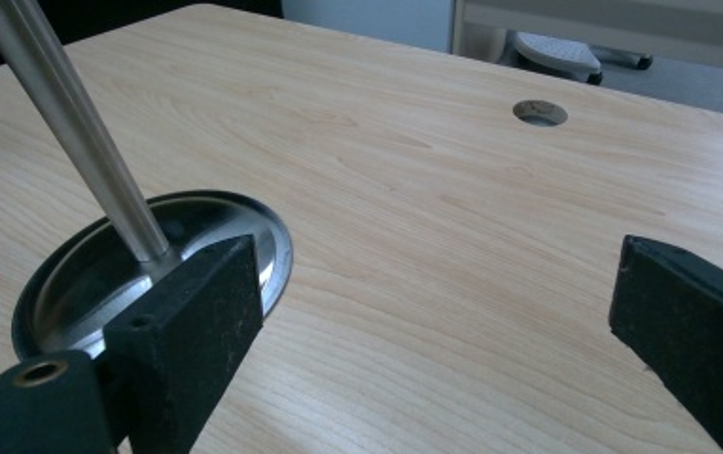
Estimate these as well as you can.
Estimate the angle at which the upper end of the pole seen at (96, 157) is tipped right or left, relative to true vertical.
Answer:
1° right
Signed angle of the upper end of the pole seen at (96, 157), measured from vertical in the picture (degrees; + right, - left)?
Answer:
-30
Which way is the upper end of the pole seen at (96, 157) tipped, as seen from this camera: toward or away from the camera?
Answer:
toward
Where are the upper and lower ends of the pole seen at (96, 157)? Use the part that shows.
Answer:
(3, 0) and (165, 277)
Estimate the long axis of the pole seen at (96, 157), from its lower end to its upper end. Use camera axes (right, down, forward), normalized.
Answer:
[-0.04, -0.73, -0.68]
